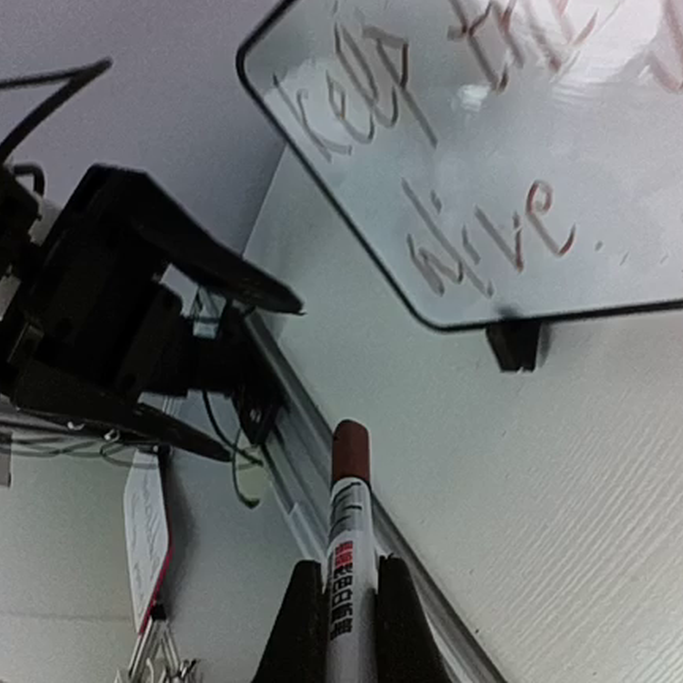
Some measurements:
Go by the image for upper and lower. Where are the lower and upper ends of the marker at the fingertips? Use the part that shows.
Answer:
x=352, y=682 and x=351, y=421
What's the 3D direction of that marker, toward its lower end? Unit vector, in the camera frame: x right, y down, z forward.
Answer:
[-0.02, 0.15, -0.99]
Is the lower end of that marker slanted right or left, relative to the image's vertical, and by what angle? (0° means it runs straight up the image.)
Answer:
0°
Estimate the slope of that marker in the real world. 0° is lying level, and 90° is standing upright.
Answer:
32°
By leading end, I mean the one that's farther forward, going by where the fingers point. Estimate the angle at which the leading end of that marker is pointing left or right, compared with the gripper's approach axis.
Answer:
0°
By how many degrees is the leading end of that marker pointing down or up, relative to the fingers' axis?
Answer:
22° down
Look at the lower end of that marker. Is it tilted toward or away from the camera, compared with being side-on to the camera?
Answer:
toward the camera
